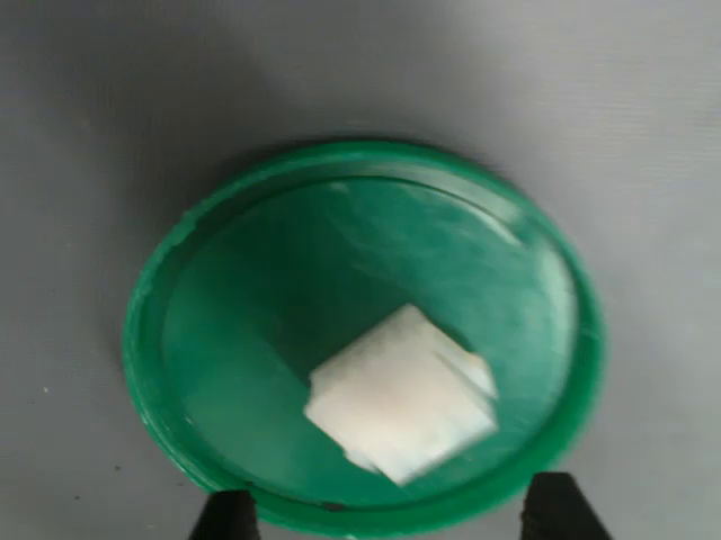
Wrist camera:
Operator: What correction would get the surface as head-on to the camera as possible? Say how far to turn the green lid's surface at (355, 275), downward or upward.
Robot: Turn it up by 29 degrees.
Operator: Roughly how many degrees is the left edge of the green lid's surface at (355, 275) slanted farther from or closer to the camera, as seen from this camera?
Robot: Farther by 1 degree.
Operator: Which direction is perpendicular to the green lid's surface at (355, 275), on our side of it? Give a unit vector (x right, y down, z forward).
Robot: [-0.01, 0.49, -0.87]
